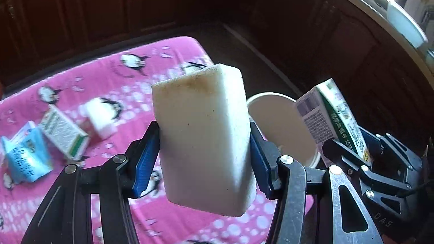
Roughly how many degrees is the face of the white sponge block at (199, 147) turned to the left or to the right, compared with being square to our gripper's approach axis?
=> 32° to the left.
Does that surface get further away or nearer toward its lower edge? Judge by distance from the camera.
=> Further away.
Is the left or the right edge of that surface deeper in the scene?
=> The left edge.
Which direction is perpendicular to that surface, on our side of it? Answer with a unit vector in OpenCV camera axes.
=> (-0.43, 0.13, -0.89)
